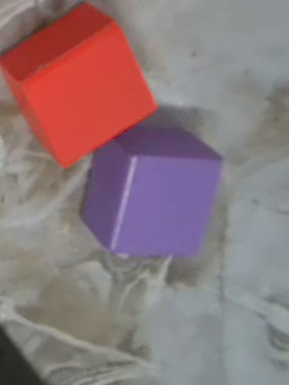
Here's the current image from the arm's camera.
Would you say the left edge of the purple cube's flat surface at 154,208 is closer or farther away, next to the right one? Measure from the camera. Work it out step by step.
Normal (right, down, forward): [0.54, 0.53, -0.65]
Result: Closer
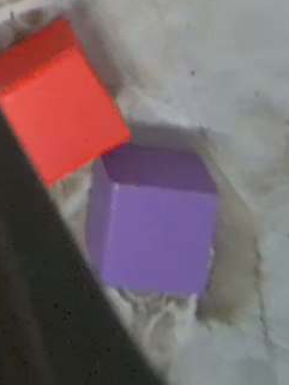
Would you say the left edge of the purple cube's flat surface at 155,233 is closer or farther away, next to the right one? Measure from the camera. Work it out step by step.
Normal (right, down, forward): [0.26, 0.64, -0.73]
Result: Closer
